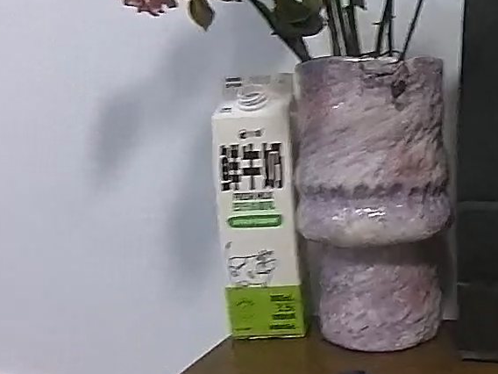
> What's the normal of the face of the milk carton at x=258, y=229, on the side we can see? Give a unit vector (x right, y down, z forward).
x=-0.26, y=0.11, z=-0.96
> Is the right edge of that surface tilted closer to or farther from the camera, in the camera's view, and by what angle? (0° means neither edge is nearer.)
closer by 14°
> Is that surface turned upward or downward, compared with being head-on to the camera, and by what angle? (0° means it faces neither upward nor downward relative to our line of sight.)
down by 10°
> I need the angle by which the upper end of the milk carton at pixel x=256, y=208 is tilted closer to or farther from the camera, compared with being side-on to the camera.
closer by 7°
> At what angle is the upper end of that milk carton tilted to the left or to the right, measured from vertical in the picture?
left by 5°
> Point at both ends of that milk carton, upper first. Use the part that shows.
x=250, y=76 and x=272, y=339
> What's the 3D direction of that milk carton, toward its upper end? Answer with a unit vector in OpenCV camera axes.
x=-0.08, y=-0.99, z=-0.08
